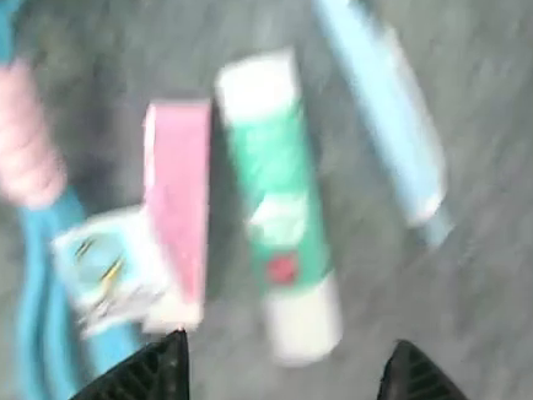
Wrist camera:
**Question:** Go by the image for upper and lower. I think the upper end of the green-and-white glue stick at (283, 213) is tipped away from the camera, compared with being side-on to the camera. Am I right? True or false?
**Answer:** false

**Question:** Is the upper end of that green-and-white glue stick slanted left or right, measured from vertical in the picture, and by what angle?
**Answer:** left by 12 deg

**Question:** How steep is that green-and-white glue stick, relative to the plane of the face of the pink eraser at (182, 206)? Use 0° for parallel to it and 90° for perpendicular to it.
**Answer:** 0 deg

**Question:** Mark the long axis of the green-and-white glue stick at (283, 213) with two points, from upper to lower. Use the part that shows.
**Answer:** (250, 57) and (315, 362)

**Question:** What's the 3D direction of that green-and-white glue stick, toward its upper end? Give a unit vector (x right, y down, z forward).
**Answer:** x=-0.22, y=-0.95, z=-0.21

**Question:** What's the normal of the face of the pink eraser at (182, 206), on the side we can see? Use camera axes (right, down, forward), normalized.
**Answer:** x=0.12, y=0.18, z=-0.98

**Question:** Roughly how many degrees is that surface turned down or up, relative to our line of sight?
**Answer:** down by 11 deg

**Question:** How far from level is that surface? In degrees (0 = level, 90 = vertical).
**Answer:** 2 deg

